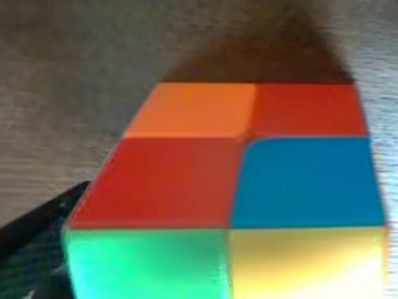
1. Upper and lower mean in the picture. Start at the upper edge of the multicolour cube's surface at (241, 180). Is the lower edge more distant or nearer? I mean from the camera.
nearer
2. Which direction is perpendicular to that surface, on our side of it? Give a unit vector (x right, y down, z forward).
x=-0.09, y=-0.84, z=-0.53
